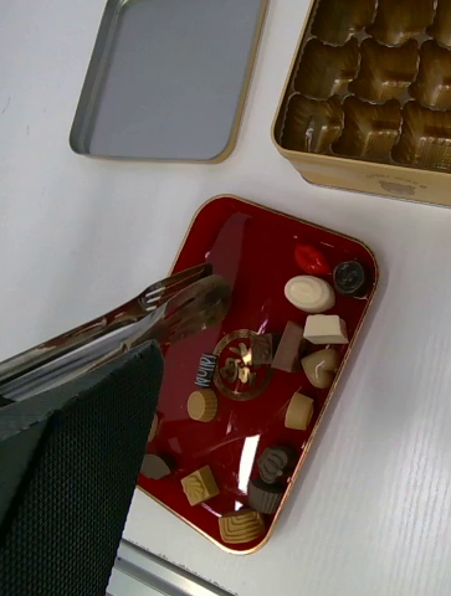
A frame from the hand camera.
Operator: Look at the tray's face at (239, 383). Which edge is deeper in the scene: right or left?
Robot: the left edge
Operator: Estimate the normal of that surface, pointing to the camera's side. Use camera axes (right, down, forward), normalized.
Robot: (-0.52, -0.17, -0.84)
